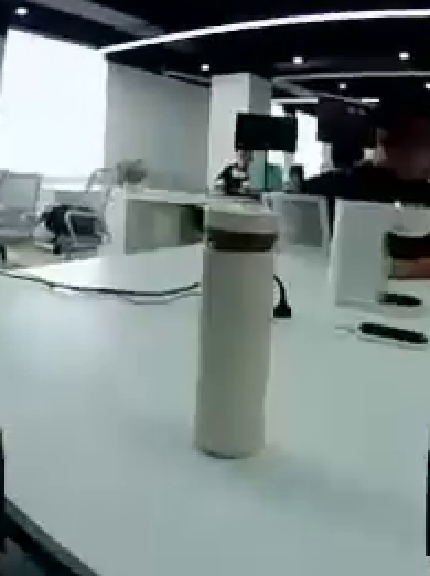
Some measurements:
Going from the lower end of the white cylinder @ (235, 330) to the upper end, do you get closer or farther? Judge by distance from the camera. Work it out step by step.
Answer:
Ends: upper (241, 205); lower (228, 454)
Axis, lower to upper (right, down, forward): (0.03, -0.96, -0.28)
Result: Closer.
